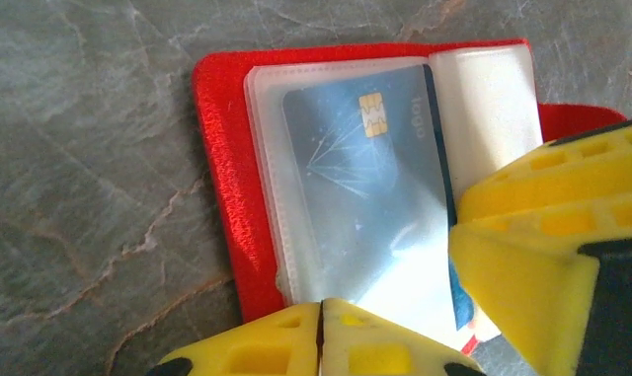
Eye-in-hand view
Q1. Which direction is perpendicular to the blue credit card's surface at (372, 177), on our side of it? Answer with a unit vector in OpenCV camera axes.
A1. [0.57, 0.01, -0.82]

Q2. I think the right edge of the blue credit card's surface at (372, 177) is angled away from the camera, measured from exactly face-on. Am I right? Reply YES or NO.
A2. YES

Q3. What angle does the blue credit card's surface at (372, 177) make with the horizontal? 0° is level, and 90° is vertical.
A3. 2°

